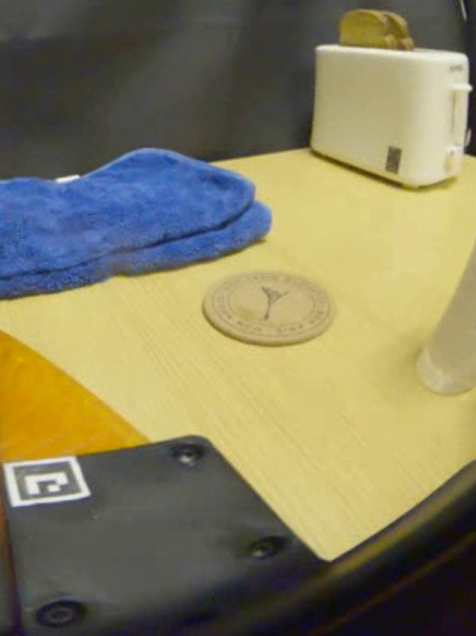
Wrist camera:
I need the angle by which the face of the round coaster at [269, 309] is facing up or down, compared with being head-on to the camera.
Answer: 54° up
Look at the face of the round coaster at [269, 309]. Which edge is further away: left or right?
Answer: Right
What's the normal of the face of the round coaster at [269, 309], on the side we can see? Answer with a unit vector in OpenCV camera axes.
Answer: (0.16, -0.79, -0.60)
